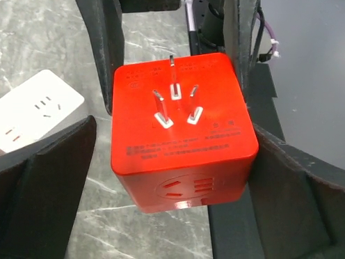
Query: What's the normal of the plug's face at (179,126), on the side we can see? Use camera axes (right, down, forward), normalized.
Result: (-0.08, -0.49, -0.87)
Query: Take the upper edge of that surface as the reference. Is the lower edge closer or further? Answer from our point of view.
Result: Closer
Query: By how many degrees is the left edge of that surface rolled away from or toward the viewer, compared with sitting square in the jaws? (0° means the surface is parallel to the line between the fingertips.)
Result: Away by 3 degrees
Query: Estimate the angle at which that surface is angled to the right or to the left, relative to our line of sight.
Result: Left by 4 degrees
